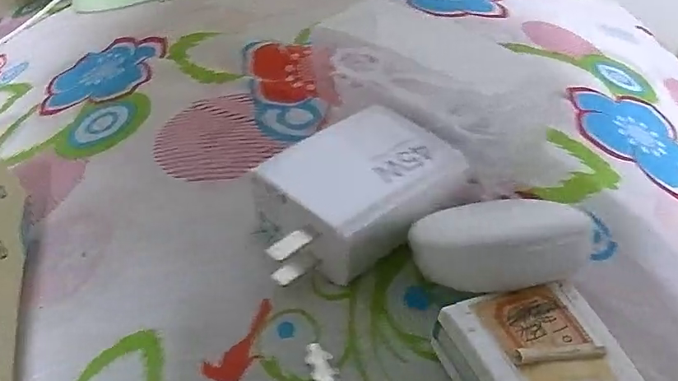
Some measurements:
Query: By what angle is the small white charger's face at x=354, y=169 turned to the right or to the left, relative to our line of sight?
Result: right by 2°
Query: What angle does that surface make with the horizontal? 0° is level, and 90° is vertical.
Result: 0°
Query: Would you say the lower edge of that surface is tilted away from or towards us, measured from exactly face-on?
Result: towards
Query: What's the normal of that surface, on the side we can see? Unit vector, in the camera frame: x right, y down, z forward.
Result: x=0.00, y=-0.72, z=-0.69
